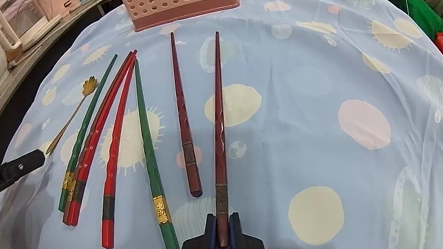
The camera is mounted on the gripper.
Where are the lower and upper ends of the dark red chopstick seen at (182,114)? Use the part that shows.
(197,197) and (171,32)
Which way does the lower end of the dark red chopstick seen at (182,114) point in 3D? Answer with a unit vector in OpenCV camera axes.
x=0.22, y=0.73, z=-0.65
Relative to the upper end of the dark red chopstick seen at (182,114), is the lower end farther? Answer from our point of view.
Nope
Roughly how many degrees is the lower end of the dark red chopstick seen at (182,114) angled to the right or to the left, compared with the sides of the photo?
9° right
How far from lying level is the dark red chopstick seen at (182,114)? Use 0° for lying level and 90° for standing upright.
0°
